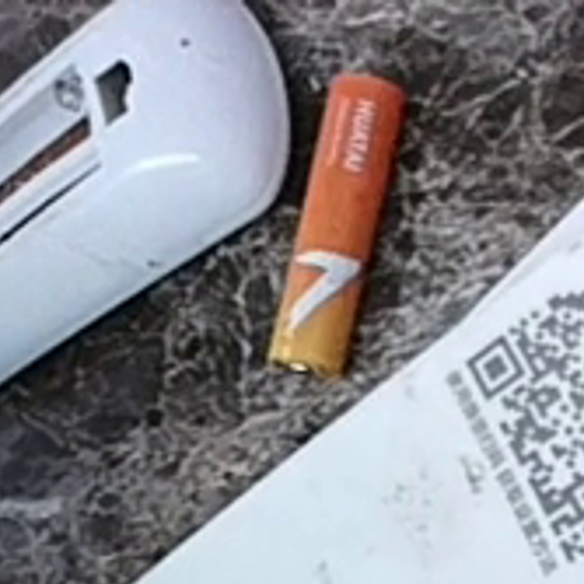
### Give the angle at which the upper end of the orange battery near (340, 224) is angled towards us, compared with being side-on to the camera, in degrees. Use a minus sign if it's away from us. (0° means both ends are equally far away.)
-13

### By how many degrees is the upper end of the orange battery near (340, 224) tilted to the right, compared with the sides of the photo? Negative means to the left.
13

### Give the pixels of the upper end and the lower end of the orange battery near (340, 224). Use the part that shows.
(372, 76) and (306, 371)

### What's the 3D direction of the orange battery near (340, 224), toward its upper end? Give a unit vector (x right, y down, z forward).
(0.23, -0.96, 0.16)

